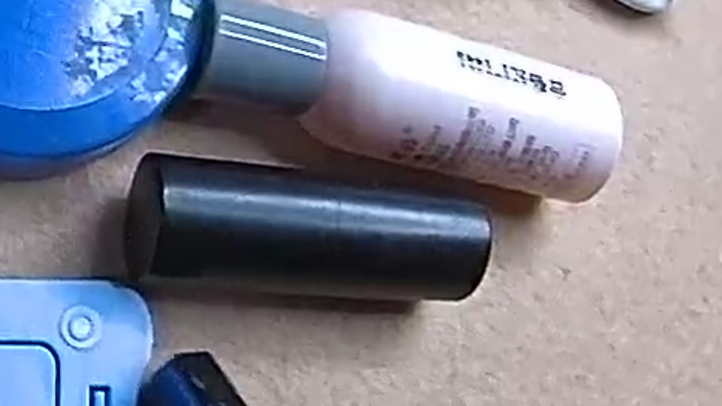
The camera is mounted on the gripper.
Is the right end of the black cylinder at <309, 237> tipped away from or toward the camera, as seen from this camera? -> away from the camera
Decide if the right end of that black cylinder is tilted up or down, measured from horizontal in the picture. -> down
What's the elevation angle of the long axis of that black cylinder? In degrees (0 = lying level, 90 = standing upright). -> 2 degrees
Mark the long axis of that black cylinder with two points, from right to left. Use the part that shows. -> <490, 262> and <126, 211>
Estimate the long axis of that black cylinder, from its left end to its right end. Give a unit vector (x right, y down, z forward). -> [0.85, 0.14, 0.51]
